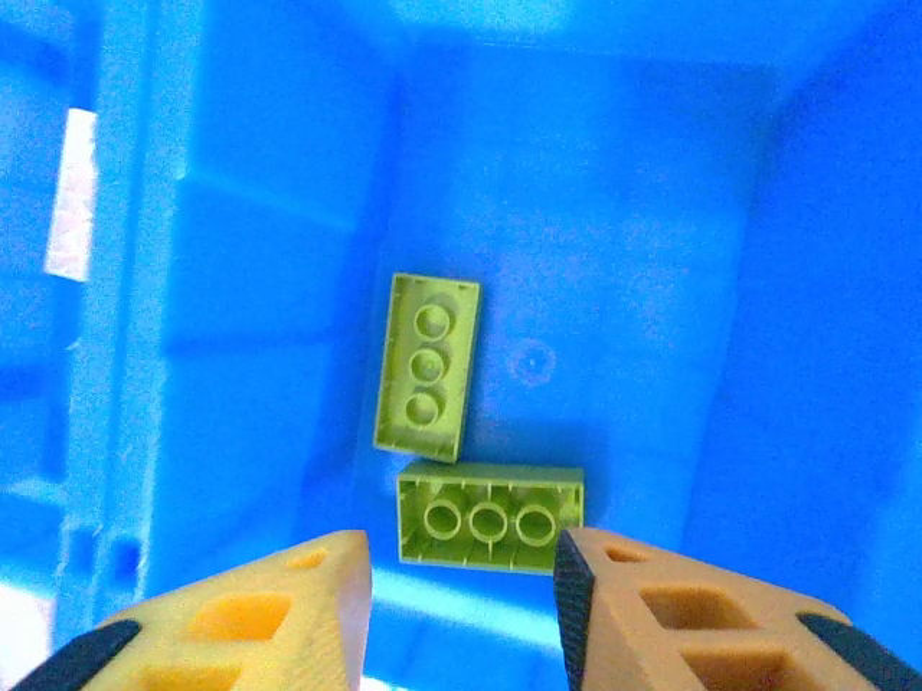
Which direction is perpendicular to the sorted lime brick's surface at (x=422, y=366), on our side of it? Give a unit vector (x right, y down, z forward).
[-0.16, 0.04, -0.99]
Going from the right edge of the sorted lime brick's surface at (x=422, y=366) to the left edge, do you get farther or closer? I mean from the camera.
Farther
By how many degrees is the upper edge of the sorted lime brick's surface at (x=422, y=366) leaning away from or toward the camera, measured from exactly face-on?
4 deg toward the camera
